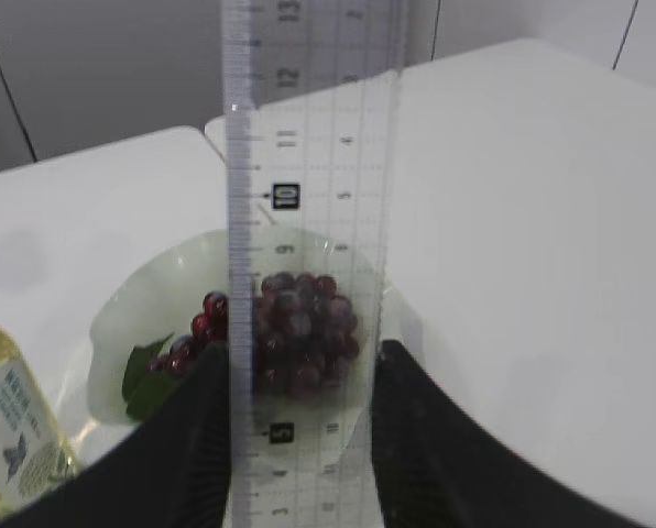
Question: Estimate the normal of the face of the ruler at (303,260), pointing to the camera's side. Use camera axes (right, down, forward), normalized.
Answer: x=0.21, y=0.32, z=-0.92

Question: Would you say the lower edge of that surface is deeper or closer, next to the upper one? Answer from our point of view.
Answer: Deeper

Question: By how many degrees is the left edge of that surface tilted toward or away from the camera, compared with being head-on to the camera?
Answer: Toward by 10°

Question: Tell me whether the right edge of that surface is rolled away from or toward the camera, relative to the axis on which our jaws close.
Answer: Away

